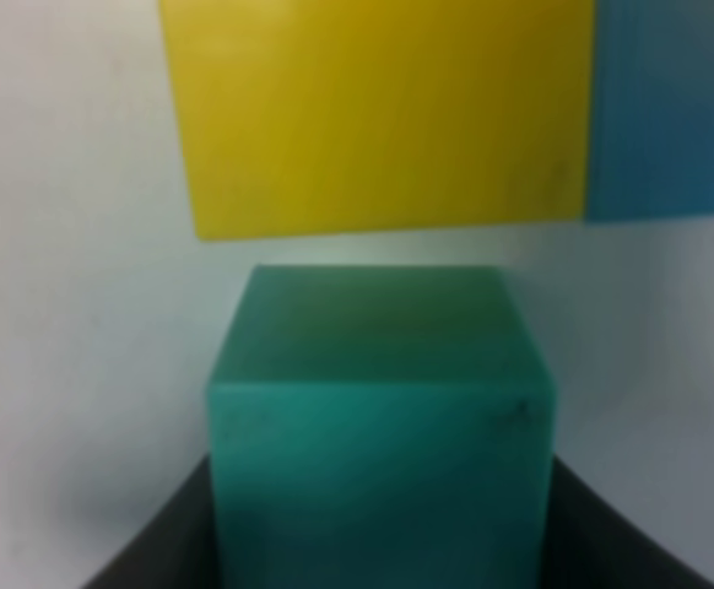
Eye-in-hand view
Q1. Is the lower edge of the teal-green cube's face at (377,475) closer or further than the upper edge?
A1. Further.

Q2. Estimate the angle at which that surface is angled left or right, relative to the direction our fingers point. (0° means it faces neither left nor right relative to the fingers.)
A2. Left by 1 degree.

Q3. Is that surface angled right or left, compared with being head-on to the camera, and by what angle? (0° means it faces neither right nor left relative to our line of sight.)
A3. Right by 2 degrees.

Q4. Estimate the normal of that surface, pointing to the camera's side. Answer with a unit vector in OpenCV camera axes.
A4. x=0.01, y=0.34, z=-0.94

